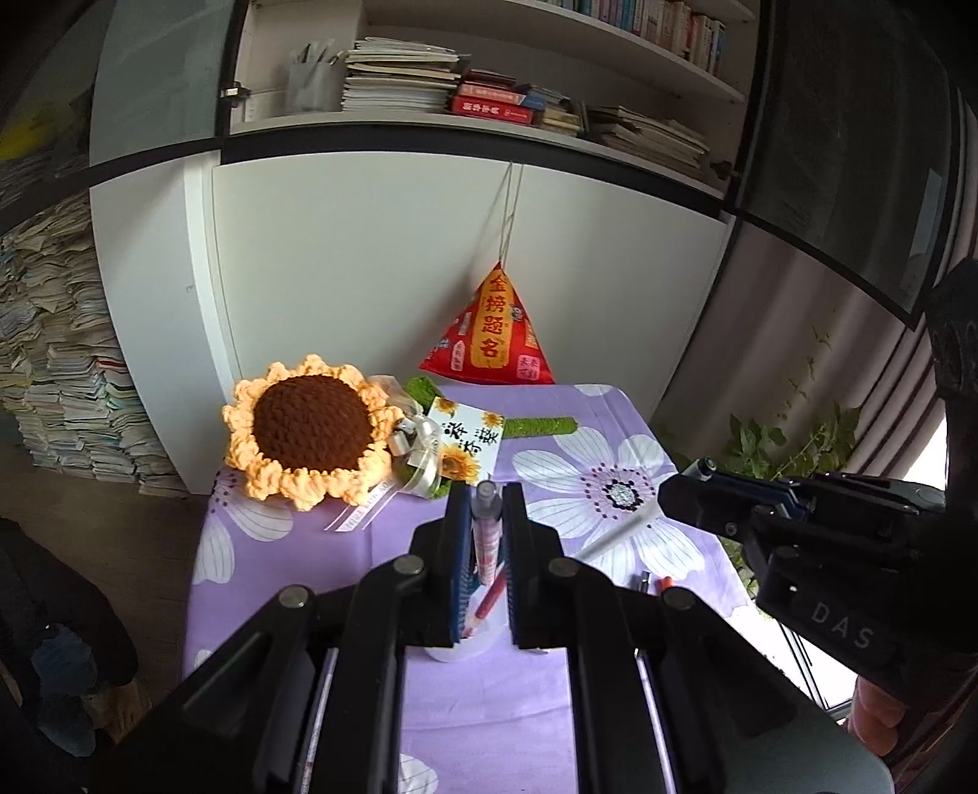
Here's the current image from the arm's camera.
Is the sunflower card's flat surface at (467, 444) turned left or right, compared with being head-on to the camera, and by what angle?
Right by 14 degrees.

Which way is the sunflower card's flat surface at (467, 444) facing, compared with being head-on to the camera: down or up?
Up.

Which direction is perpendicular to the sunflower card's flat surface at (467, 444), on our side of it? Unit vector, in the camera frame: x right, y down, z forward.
(0.24, -0.69, -0.68)

